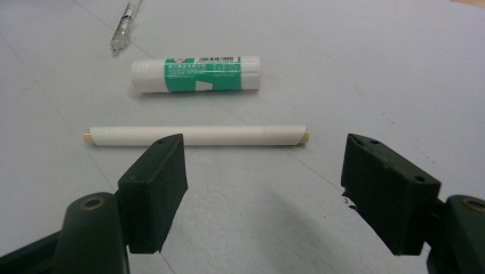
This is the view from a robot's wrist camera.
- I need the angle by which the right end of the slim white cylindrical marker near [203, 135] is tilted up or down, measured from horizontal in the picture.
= 0°.
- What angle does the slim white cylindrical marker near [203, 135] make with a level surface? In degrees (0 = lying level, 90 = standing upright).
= 1°.
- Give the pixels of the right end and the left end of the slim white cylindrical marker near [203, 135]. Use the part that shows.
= [308, 136] and [84, 134]
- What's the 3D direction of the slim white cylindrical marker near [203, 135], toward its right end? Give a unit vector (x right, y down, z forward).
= [1.00, 0.01, -0.03]
